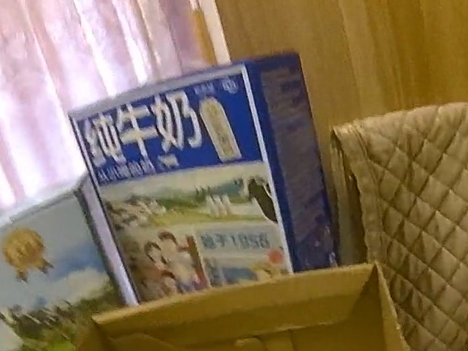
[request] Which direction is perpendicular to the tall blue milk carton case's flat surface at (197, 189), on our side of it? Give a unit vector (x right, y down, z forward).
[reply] (-0.50, 0.30, -0.81)
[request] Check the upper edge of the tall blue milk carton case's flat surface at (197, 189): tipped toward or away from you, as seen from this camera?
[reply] Toward.
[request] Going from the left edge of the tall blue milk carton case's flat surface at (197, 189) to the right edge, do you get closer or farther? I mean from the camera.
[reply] Closer.
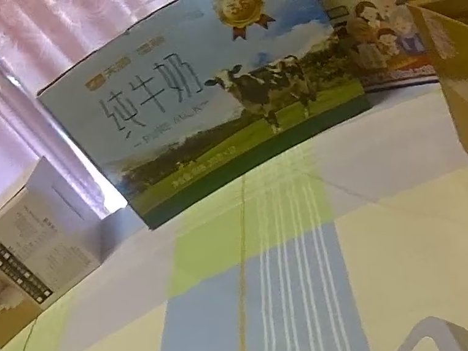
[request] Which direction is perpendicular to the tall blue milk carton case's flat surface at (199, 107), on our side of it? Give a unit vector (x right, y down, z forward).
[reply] (0.16, 0.32, -0.93)
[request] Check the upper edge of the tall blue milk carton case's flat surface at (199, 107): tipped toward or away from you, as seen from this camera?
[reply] Toward.
